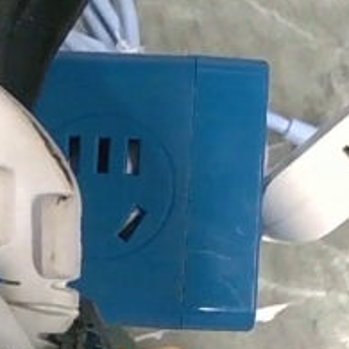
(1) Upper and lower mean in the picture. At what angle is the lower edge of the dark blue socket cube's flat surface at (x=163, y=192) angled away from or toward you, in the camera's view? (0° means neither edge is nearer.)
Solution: away by 1°
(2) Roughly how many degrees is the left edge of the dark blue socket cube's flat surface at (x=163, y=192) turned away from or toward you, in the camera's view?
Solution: away by 1°
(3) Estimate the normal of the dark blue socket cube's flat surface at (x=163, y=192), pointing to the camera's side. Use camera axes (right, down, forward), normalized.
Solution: x=-0.01, y=0.00, z=-1.00
